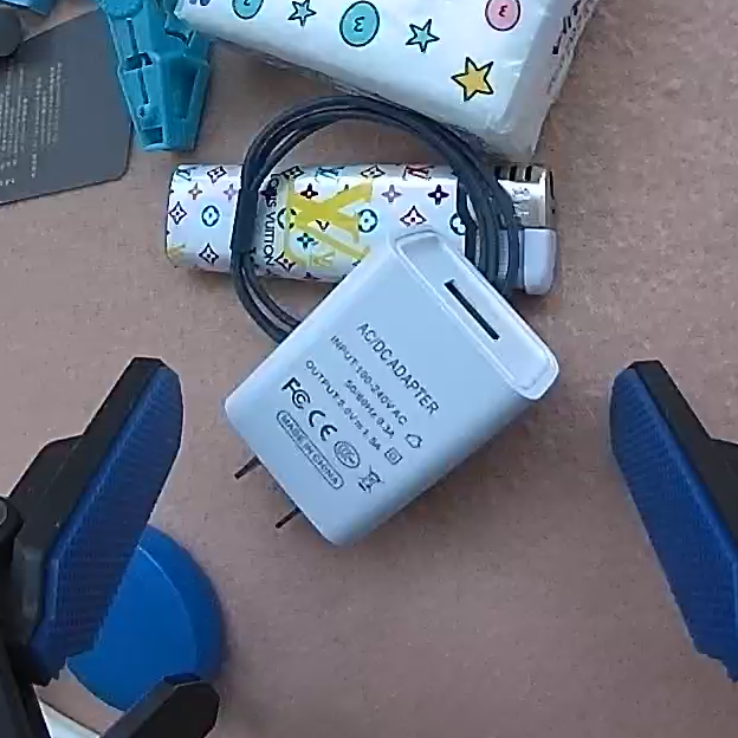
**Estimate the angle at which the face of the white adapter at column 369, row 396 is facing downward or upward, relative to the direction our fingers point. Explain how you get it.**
Normal (right, down, forward): (-0.44, 0.23, -0.87)
Fingers: (0.03, -0.49, 0.87)
Result: Up by 15 deg

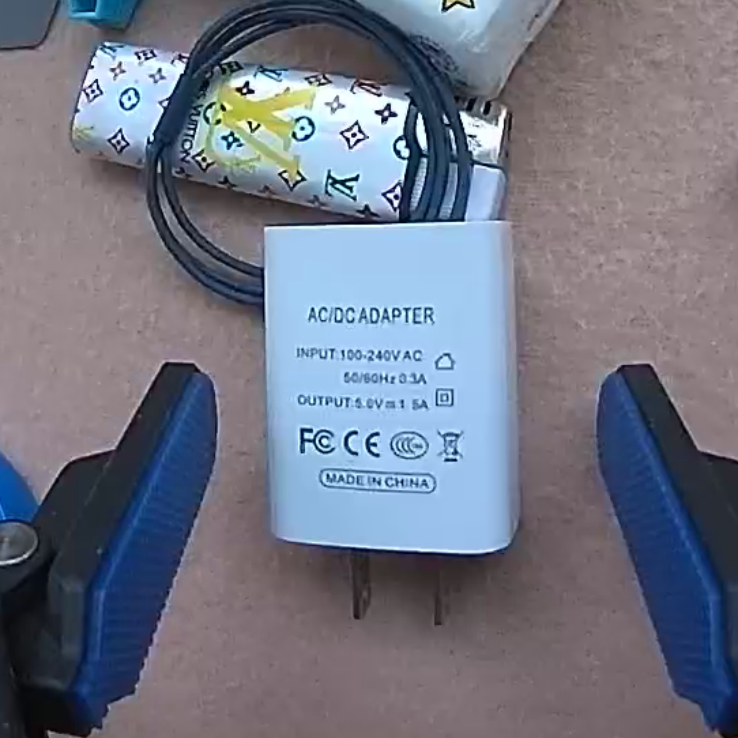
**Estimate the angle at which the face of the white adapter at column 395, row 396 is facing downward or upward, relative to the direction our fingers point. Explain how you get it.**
Normal (right, down, forward): (-0.27, 0.09, -0.96)
Fingers: (0.03, -0.48, 0.88)
Result: Up by 23 deg

